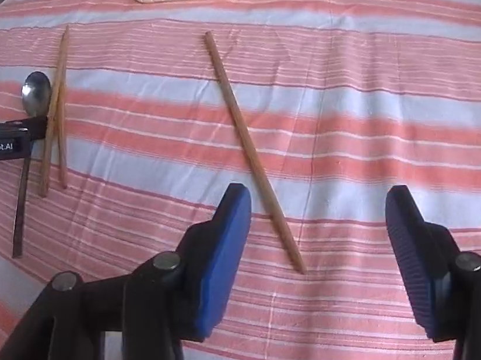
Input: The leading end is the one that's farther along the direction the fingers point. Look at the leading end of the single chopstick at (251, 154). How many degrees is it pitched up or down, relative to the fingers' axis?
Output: Up by 29°.
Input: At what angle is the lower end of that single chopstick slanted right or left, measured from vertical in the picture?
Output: Right by 22°.
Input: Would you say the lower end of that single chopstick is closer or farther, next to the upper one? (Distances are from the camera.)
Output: Closer.
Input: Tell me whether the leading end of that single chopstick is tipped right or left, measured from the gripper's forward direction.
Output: Left.
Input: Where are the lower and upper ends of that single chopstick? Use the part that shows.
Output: (303, 273) and (206, 32)
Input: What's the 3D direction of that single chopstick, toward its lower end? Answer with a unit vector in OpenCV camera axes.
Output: x=0.27, y=0.78, z=-0.57
